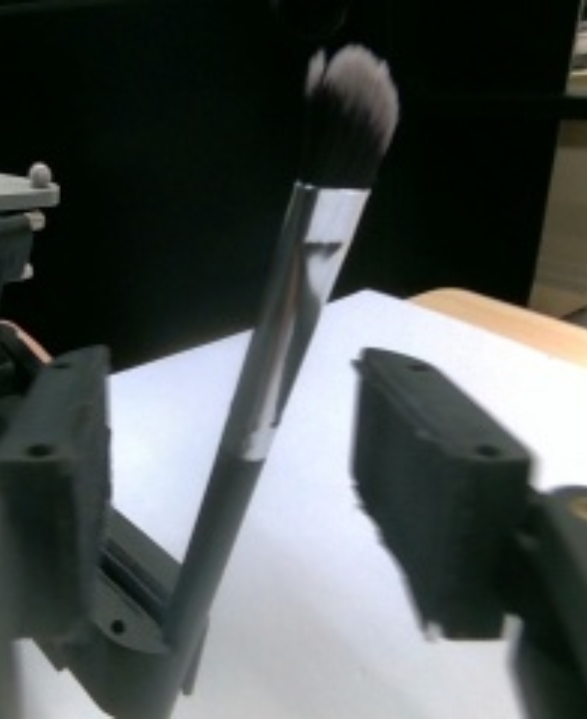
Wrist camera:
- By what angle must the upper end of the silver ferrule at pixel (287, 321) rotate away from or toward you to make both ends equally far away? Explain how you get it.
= Ends: upper (334, 181); lower (241, 456)
Axis, lower to upper (right, down, forward): x=0.30, y=-0.86, z=-0.41
Result: turn it 23 degrees away from me
